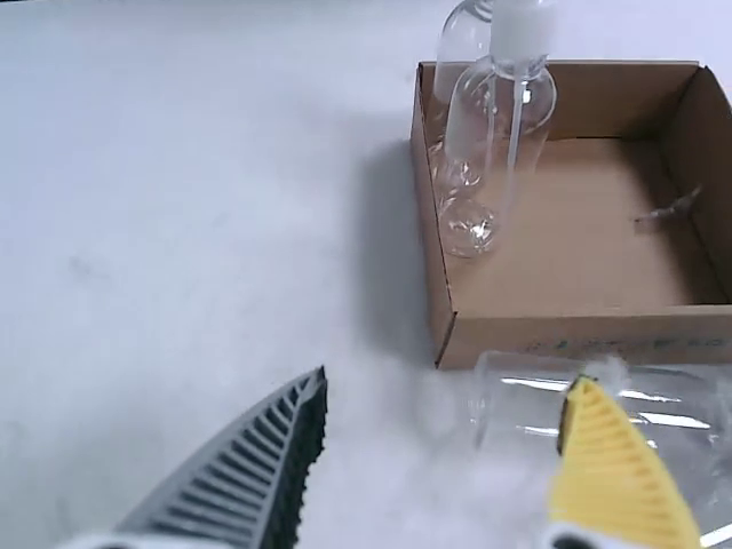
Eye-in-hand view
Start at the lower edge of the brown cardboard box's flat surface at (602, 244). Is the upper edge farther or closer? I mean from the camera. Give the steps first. Normal (right, down, forward): x=0.02, y=-0.51, z=-0.86
Result: Farther.
